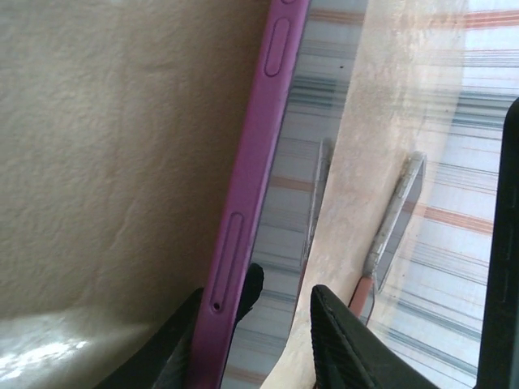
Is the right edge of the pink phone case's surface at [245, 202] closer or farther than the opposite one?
Closer

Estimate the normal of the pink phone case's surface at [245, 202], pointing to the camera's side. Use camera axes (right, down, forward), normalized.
[-0.20, -0.03, -0.98]

